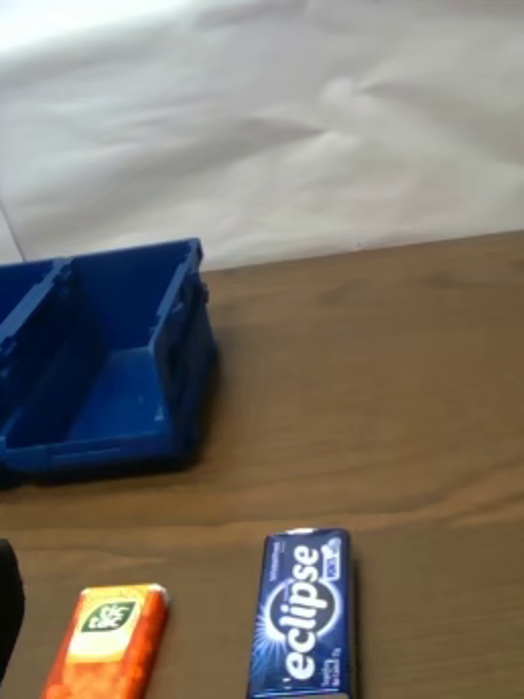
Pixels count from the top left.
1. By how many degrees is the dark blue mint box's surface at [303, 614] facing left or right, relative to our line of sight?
Left by 11 deg
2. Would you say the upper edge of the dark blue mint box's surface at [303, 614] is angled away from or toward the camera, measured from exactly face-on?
Away
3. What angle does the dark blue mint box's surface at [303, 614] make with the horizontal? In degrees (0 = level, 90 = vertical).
3 deg
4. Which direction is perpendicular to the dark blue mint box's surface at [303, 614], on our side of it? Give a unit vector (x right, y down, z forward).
[-0.18, -0.82, -0.54]
